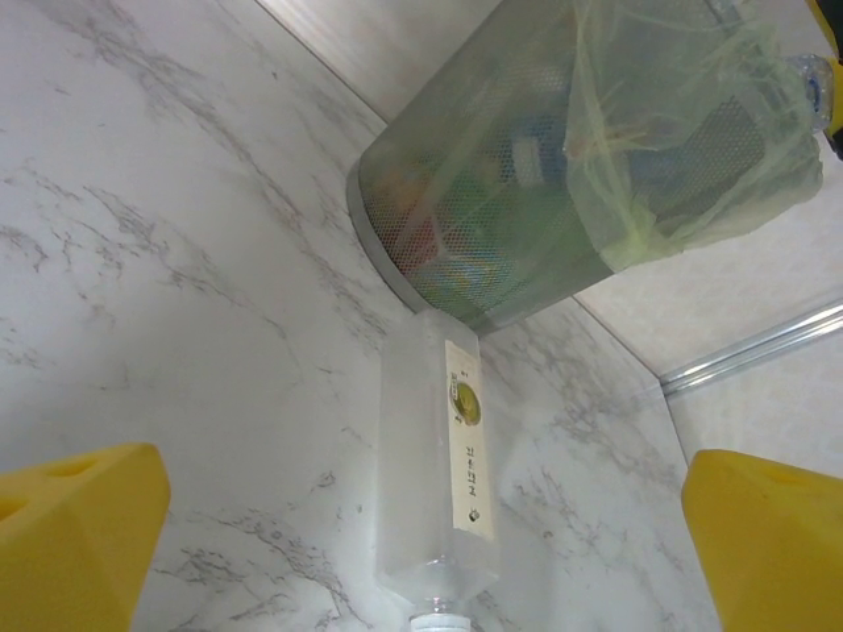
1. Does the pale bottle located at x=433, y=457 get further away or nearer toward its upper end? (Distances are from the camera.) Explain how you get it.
Ends: upper x=428, y=310; lower x=439, y=628
Axis, lower to upper (right, down, forward): [-0.02, -0.78, 0.63]
Result: further away
